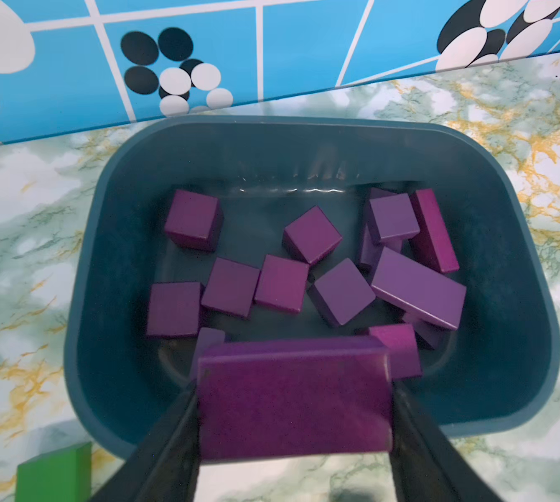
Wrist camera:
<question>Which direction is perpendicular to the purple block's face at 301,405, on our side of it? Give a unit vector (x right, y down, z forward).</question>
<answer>(-0.01, -0.05, -1.00)</answer>
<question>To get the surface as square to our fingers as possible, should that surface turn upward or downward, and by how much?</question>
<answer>Turn it down by 33°.</answer>
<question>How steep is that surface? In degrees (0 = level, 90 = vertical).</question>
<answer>15°.</answer>
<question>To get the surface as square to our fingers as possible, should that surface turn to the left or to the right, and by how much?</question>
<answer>Turn it left by 2°.</answer>
